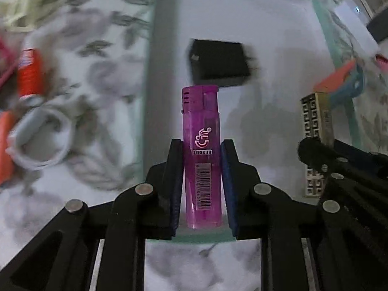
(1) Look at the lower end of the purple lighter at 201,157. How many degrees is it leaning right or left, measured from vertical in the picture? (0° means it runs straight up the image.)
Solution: right by 1 degree
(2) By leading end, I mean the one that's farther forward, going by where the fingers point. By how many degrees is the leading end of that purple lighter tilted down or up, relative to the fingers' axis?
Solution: up by 65 degrees
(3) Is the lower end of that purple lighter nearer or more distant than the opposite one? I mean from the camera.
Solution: more distant
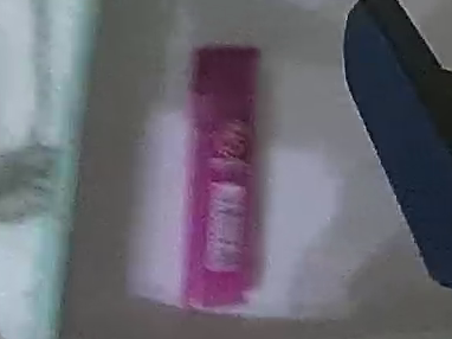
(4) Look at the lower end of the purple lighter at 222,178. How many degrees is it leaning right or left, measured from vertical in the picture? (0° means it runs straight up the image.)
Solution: 0 degrees
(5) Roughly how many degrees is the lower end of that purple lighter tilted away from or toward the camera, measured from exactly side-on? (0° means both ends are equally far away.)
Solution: away by 3 degrees
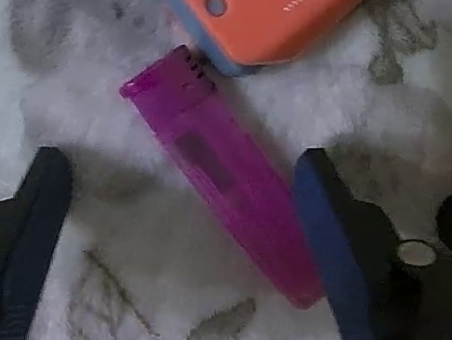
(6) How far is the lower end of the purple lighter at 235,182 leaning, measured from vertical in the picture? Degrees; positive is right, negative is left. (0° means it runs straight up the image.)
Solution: 35
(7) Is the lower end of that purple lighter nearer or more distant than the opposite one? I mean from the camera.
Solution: more distant
